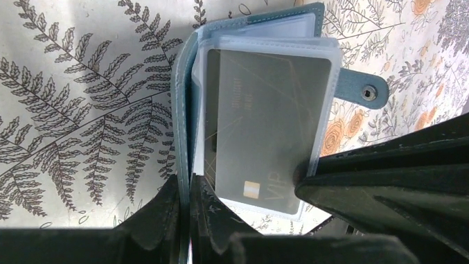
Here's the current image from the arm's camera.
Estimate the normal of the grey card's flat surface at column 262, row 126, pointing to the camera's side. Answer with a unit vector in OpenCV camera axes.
(-0.15, 0.47, -0.87)
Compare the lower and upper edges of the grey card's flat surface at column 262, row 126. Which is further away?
lower
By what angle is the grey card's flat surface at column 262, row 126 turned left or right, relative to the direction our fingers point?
16 degrees left
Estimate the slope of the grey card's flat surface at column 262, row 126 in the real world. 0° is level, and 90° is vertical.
52 degrees
